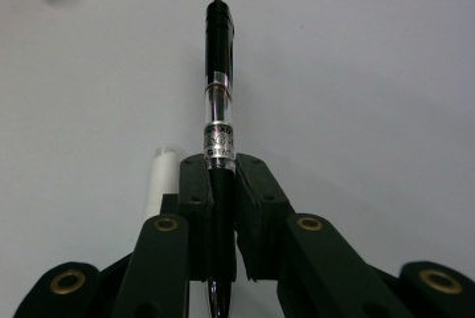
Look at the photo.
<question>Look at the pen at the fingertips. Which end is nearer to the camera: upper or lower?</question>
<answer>Lower.</answer>
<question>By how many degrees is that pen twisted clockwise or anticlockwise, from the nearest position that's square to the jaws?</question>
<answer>0 degrees.</answer>
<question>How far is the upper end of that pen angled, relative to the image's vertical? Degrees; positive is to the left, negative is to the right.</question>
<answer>1</answer>
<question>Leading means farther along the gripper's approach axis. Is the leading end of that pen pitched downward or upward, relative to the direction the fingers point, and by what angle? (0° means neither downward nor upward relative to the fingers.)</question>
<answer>55 degrees up.</answer>
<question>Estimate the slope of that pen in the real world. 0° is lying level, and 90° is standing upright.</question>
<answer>8 degrees.</answer>
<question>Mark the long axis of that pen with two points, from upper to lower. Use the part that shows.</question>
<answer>(217, 0) and (223, 317)</answer>
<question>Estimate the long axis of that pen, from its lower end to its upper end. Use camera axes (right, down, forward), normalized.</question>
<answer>[-0.04, -0.96, 0.29]</answer>
